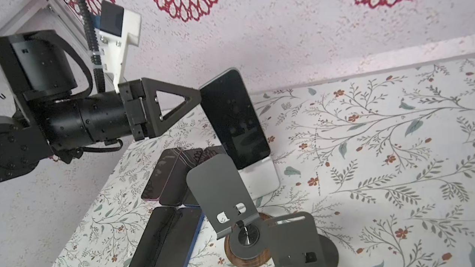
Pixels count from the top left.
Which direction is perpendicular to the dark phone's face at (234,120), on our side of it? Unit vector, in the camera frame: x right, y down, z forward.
[0.07, 0.41, -0.91]
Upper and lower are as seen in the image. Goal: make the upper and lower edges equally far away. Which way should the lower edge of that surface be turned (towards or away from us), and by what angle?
Turn it 22° towards us
